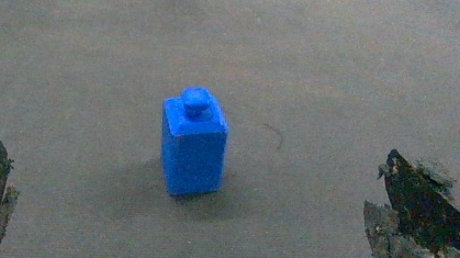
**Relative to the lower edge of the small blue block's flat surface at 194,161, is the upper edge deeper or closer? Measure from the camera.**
Closer

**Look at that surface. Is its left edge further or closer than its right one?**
Closer

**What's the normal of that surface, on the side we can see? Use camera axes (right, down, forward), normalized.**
x=0.29, y=0.64, z=-0.71

